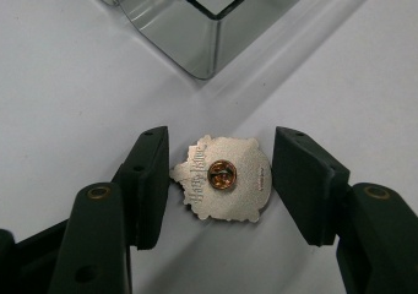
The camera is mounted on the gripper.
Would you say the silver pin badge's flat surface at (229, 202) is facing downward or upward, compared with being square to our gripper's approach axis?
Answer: Up
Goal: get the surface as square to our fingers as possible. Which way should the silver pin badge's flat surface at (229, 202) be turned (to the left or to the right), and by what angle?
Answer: 0°
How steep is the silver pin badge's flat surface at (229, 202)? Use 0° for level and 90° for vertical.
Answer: 3°
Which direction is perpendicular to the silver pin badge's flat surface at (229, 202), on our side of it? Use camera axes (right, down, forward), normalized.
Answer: [0.02, -0.28, -0.96]
